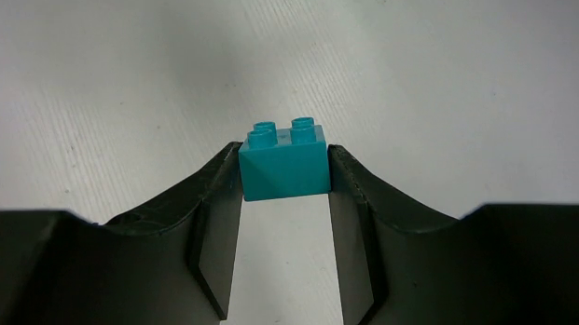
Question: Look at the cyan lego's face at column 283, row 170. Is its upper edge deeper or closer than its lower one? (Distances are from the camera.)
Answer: Closer.

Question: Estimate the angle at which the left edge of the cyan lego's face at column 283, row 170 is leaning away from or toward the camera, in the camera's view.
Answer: Away from the camera by 3°.

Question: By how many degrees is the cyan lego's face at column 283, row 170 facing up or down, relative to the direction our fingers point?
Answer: Up by 38°.

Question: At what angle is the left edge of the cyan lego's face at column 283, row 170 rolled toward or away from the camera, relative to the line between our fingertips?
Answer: Away from the camera by 1°.

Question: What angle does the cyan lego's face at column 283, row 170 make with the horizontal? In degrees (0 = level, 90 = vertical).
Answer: 25°.

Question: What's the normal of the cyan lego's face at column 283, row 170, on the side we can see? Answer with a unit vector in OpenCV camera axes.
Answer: (-0.03, 0.35, -0.94)

